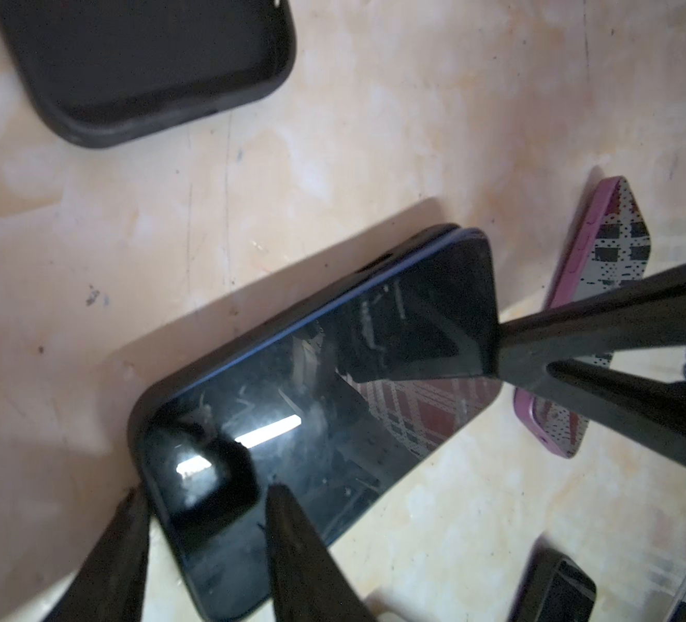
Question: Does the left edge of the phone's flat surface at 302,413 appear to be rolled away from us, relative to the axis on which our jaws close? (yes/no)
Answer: no

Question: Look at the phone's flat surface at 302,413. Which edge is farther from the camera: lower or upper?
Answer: lower

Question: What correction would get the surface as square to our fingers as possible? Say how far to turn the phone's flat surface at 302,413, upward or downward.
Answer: turn it down by 21 degrees

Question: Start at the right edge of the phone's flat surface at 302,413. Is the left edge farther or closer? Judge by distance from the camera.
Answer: closer

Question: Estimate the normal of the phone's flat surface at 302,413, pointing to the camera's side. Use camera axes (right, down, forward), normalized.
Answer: [0.70, 0.09, -0.70]

